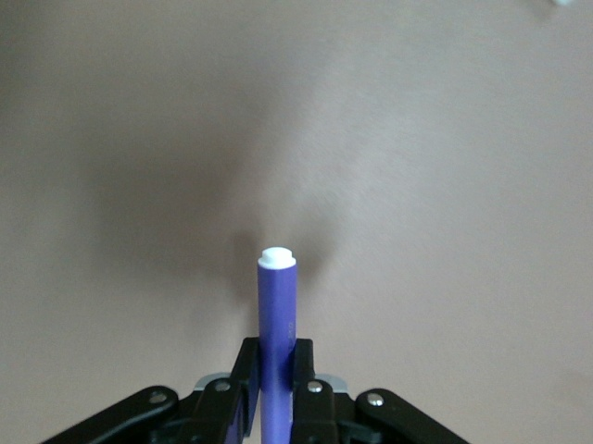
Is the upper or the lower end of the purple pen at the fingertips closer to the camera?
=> The upper end.
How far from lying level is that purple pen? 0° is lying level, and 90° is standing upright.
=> 2 deg.
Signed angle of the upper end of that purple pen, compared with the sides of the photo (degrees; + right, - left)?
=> 1
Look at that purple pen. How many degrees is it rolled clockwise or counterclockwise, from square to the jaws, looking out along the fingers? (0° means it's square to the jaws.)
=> 3 deg clockwise.
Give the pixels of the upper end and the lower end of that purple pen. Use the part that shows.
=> (x=278, y=247) and (x=276, y=443)
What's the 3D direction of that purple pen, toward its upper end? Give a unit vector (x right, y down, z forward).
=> x=0.02, y=-0.98, z=-0.18
